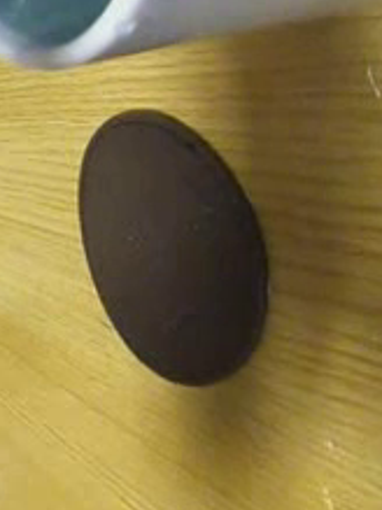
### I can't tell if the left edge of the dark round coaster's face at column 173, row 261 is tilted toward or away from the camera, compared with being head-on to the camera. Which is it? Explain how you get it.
Normal (right, down, forward): [-0.70, 0.32, -0.64]
Result: Away from the camera.

